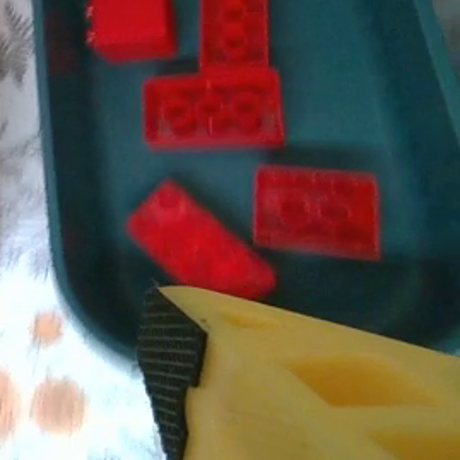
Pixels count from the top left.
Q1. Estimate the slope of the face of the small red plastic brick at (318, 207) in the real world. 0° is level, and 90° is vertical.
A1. 10°

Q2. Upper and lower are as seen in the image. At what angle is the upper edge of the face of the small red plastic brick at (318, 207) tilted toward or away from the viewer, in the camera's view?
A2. Away by 2°

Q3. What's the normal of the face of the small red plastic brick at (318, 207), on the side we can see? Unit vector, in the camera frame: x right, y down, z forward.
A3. x=-0.18, y=0.00, z=-0.98

